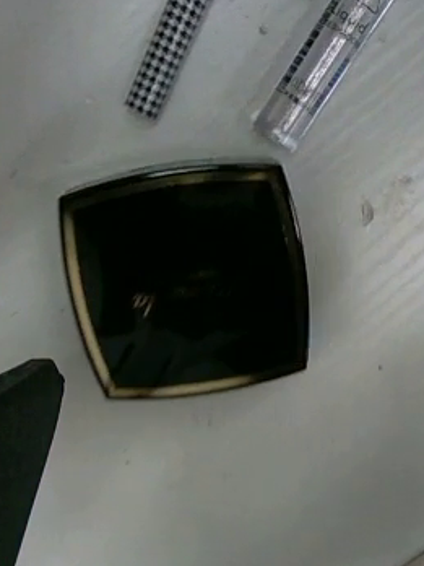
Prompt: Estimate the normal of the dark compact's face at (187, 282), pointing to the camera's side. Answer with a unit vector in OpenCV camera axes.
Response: (-0.02, 0.27, -0.96)

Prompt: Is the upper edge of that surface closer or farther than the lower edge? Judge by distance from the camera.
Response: Closer

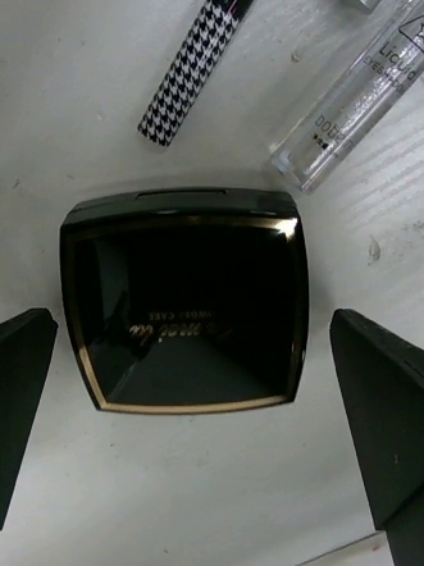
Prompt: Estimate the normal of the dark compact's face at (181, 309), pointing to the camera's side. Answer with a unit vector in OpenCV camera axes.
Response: (0.00, 0.46, -0.89)

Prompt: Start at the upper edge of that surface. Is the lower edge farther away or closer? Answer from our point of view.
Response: Farther away

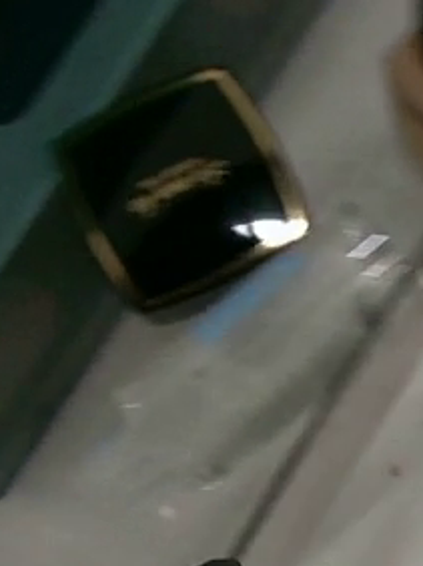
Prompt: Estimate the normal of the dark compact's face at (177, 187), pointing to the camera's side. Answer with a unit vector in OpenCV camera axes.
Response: (-0.28, -0.29, -0.91)

